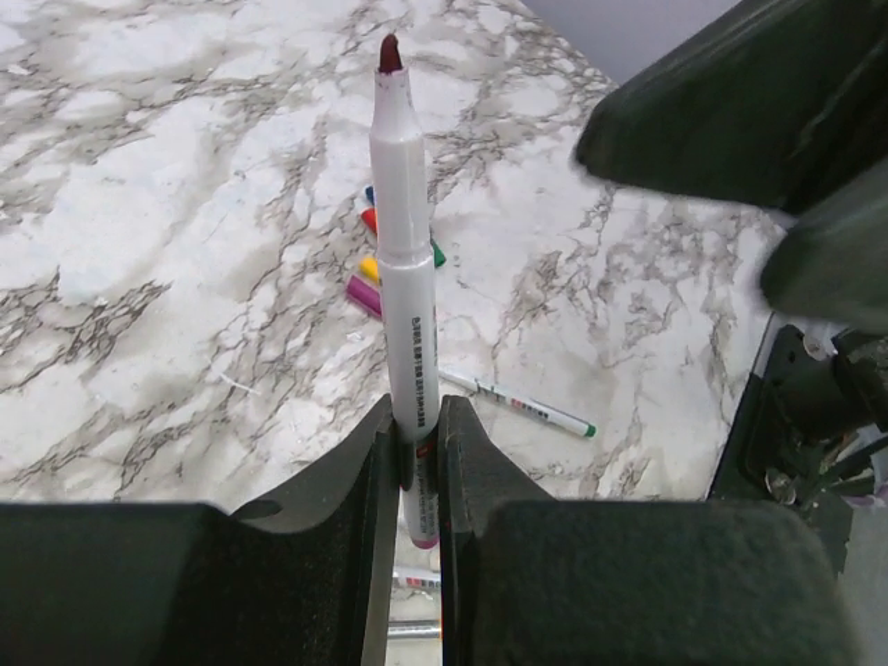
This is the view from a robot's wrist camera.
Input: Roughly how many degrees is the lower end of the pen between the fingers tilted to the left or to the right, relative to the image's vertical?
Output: to the right by 4°
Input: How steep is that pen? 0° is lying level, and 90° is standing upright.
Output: 59°
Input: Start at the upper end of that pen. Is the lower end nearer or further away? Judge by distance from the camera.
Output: further away
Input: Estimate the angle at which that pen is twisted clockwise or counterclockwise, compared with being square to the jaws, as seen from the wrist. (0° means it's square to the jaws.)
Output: counterclockwise by 1°
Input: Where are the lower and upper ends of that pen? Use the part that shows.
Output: (427,547) and (389,35)
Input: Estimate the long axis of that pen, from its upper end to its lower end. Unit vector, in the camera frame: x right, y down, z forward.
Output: (0.02, 0.78, 0.63)
